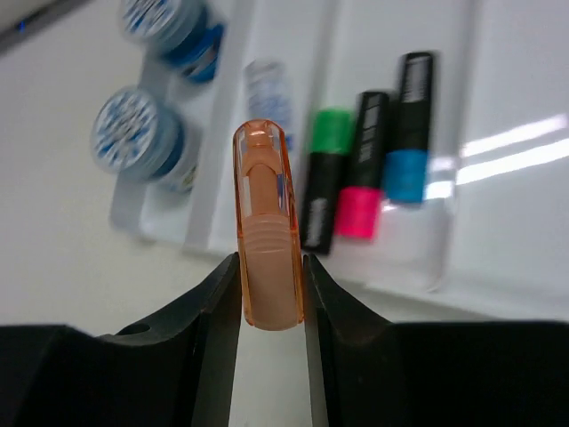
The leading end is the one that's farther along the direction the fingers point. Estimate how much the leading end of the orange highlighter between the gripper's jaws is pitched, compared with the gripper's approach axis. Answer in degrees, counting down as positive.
-35
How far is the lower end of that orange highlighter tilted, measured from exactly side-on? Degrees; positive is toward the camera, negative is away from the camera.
4
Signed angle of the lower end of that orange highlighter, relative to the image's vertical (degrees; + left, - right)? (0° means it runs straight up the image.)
-4
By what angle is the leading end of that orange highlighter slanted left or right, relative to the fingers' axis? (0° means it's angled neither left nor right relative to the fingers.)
left by 5 deg
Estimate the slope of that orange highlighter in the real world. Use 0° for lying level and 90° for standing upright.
5 deg
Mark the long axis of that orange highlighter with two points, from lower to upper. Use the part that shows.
column 274, row 330 and column 258, row 119
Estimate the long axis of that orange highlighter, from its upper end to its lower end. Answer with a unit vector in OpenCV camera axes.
(0.08, 0.99, -0.09)
